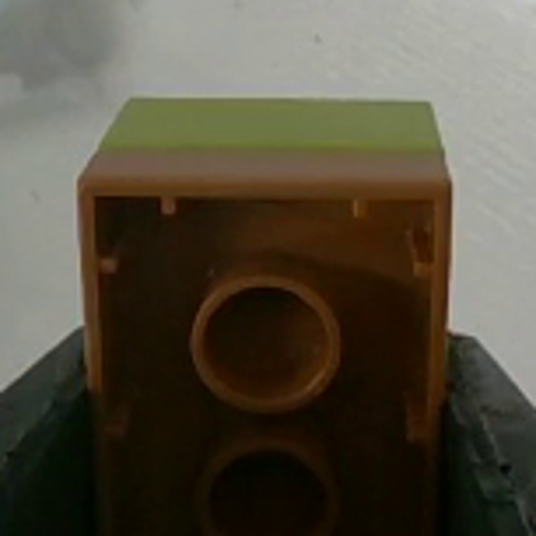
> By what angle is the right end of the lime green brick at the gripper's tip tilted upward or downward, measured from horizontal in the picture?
1° downward
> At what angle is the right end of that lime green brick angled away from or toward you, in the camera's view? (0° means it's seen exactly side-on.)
4° toward me
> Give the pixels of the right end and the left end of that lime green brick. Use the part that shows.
column 439, row 131 and column 103, row 126
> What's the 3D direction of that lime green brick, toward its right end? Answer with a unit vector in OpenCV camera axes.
x=1.00, y=0.02, z=-0.07
